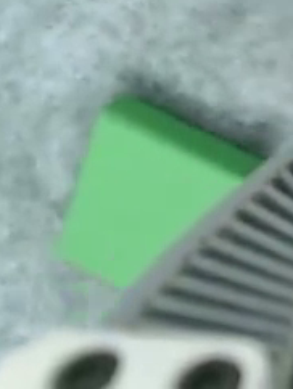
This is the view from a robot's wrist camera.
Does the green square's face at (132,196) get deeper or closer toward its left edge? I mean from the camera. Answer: deeper
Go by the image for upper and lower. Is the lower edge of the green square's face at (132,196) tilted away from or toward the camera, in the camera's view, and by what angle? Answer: 42 degrees away from the camera
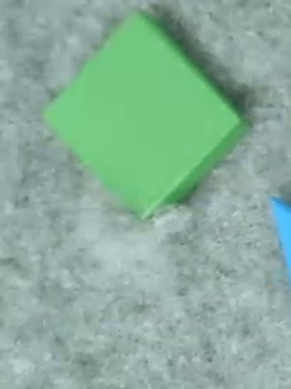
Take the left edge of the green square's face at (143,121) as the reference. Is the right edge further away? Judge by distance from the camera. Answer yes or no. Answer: no
